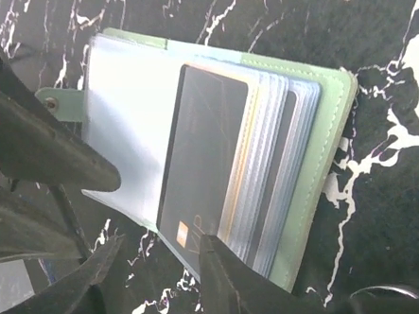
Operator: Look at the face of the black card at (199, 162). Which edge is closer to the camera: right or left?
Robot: Right.
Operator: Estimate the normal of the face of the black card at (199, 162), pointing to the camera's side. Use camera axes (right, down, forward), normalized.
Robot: [-0.84, -0.01, -0.54]
